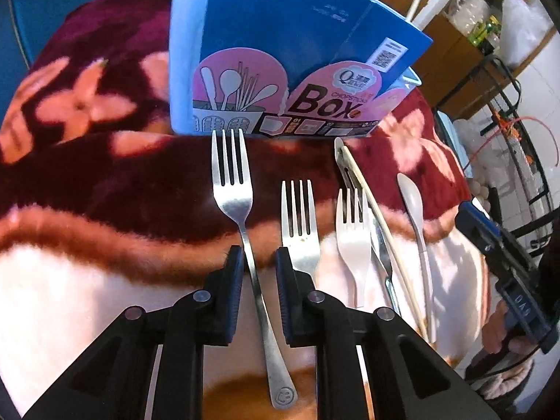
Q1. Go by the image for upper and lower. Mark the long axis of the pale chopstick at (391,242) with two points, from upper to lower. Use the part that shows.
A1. (341,145) and (424,343)

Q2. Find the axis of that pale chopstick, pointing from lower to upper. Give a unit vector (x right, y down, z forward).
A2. x=-0.47, y=-0.88, z=0.03

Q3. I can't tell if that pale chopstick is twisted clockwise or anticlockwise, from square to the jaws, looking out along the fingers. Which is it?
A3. Anticlockwise

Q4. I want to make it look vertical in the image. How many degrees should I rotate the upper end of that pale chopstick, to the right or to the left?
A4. Turn it to the right by 23 degrees

